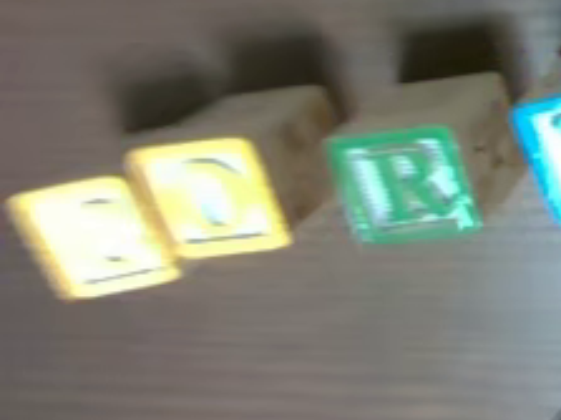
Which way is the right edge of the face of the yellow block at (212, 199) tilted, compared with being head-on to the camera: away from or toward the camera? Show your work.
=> Normal (right, down, forward): x=-0.55, y=0.46, z=-0.70
Result: toward the camera
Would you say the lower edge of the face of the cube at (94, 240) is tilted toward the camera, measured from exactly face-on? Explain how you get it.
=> Normal (right, down, forward): x=-0.53, y=0.47, z=-0.71
Result: no
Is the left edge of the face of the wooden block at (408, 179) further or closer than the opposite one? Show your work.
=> Normal (right, down, forward): x=-0.52, y=0.45, z=-0.73
Result: further
